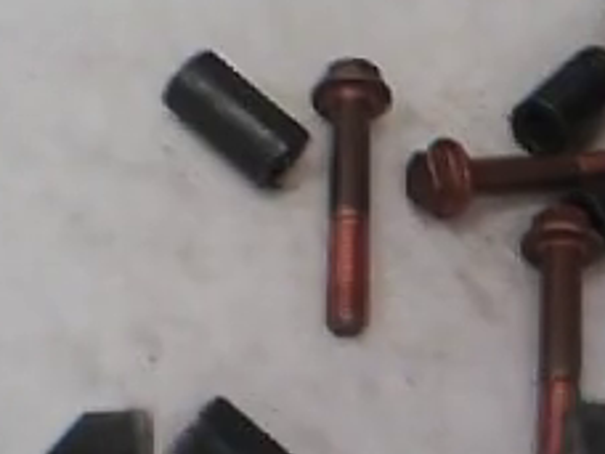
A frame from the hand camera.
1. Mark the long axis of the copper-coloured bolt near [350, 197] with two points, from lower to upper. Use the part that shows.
[348, 336] and [351, 59]
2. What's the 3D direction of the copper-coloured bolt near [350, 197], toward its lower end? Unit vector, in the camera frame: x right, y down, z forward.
[-0.03, 0.83, -0.56]
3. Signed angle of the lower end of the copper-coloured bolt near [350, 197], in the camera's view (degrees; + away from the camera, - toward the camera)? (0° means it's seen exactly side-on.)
-36
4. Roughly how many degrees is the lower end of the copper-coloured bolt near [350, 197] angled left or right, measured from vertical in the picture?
Left by 1 deg.
